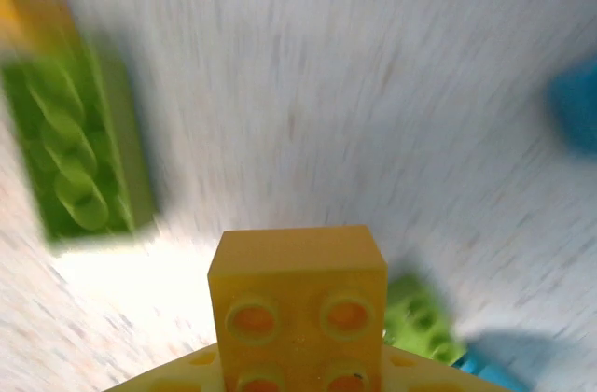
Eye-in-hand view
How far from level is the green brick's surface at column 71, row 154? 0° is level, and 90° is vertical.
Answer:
2 deg
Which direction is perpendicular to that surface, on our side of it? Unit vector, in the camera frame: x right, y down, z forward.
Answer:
(0.03, 0.11, -0.99)
